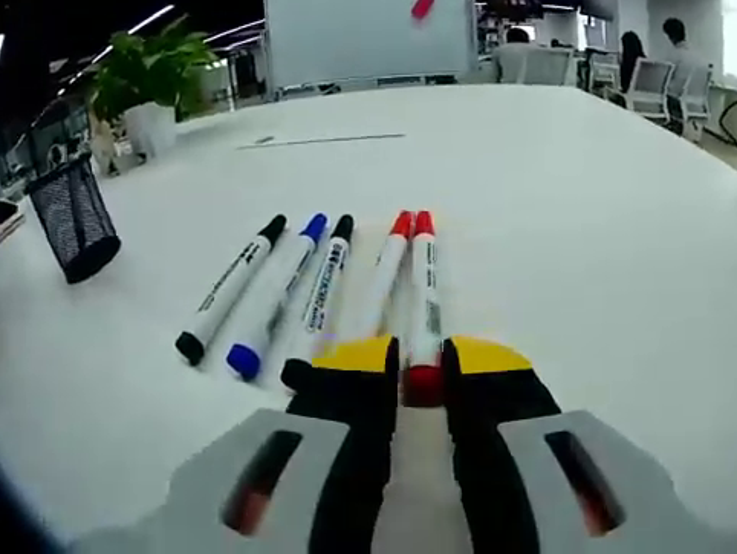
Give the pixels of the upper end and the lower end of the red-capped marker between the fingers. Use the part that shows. (423, 211) and (424, 406)
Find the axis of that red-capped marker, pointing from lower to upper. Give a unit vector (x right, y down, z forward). [0.14, -0.60, 0.79]
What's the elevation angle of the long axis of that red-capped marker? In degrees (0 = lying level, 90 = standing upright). 3°
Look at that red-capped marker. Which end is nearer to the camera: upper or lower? lower
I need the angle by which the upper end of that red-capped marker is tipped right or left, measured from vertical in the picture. 0°
